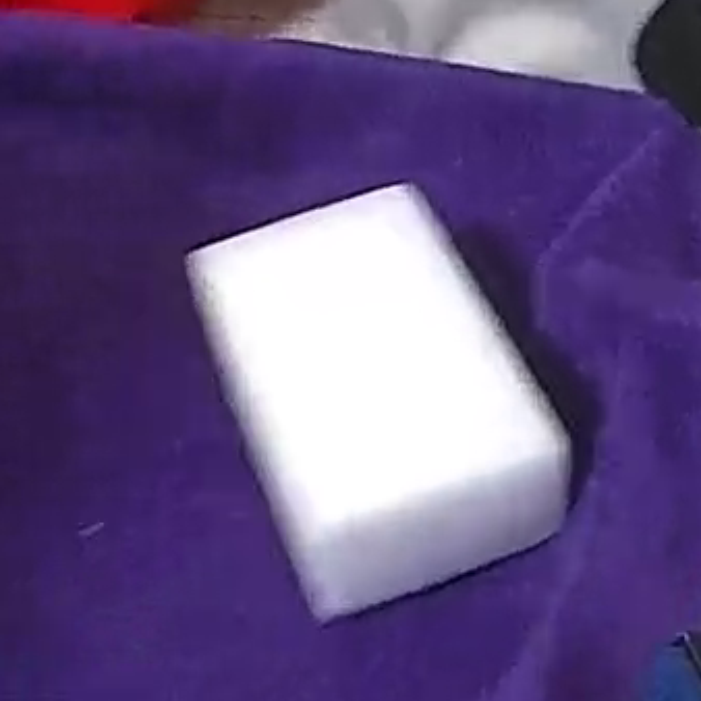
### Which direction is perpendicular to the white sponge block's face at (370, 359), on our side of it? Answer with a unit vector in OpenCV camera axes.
[-0.09, -0.64, -0.77]

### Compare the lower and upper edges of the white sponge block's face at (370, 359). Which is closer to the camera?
Lower.

